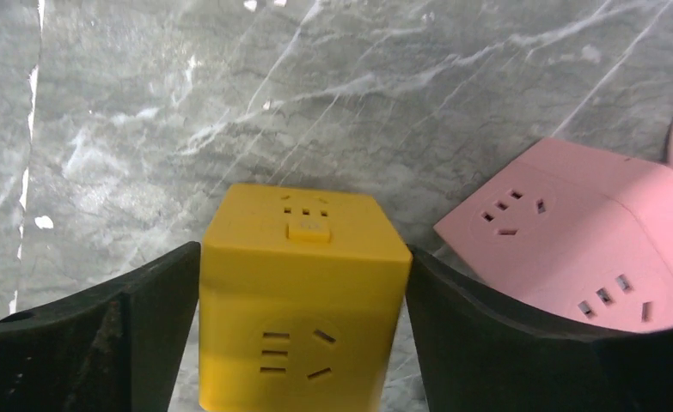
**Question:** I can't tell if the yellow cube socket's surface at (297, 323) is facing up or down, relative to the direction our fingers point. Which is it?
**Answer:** up

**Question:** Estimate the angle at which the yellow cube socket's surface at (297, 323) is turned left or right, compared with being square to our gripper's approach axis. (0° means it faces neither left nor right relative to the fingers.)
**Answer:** 4° right

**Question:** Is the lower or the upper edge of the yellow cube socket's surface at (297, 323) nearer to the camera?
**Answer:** the upper edge

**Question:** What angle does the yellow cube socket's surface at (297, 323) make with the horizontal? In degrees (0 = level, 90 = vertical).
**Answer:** 1°

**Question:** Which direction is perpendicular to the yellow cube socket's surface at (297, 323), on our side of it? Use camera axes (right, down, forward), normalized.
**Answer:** [0.11, 0.30, -0.95]

